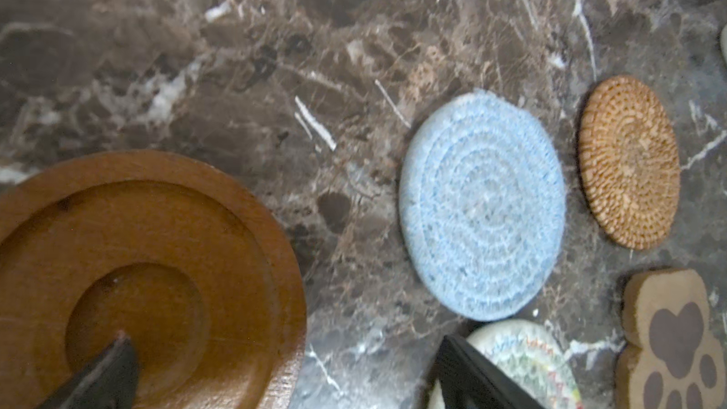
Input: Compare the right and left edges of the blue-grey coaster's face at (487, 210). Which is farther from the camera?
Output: the right edge
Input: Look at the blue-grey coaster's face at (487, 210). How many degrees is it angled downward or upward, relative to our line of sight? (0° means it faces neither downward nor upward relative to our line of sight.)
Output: upward by 1°
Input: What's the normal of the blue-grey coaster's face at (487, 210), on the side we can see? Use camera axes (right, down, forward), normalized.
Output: (0.55, -0.02, -0.83)
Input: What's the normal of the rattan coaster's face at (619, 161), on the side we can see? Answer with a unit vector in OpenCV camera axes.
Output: (0.55, -0.01, -0.84)
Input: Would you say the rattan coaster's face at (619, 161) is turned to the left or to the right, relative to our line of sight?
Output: to the right
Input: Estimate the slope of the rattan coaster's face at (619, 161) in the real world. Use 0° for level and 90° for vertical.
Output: 0°
